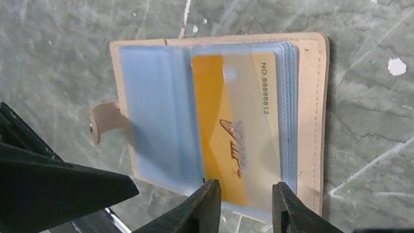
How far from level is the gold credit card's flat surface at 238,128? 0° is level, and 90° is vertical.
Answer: 1 degree
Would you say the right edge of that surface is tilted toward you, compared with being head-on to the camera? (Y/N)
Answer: Y
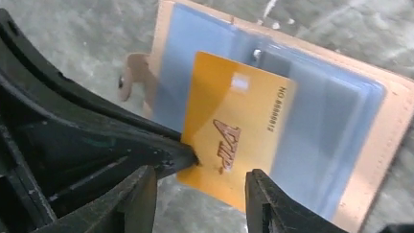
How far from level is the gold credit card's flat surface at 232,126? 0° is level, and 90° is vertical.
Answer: 17 degrees
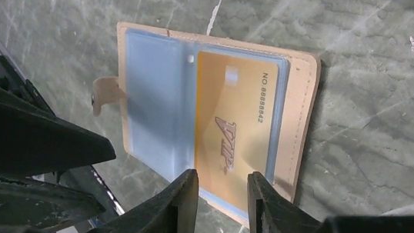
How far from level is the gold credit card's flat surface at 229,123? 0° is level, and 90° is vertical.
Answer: 1 degree
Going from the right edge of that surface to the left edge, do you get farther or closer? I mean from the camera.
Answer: Farther
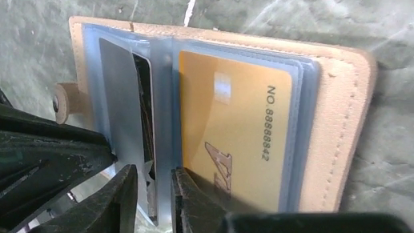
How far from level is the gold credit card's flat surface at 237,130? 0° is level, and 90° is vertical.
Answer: 4 degrees
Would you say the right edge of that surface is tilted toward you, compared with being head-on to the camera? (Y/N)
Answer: Y
